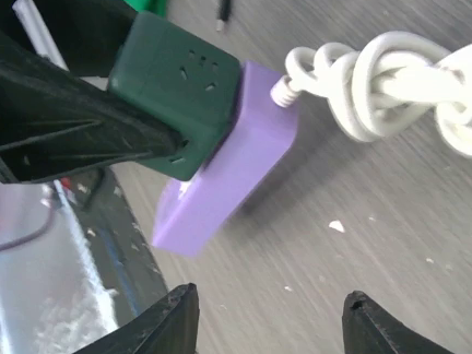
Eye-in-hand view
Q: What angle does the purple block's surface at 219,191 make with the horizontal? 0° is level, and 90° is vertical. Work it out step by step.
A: Normal (right, down, forward): [-0.10, 0.76, -0.65]
Up: [-0.76, -0.06, -0.65]
Result: 64°.
